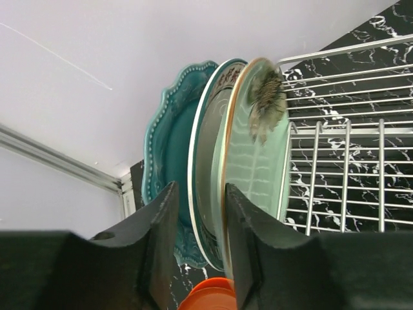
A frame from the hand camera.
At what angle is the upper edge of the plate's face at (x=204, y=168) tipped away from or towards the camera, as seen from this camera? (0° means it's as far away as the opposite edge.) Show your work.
Normal (right, down, forward): [0.82, 0.02, -0.57]
Result: 5° towards the camera.
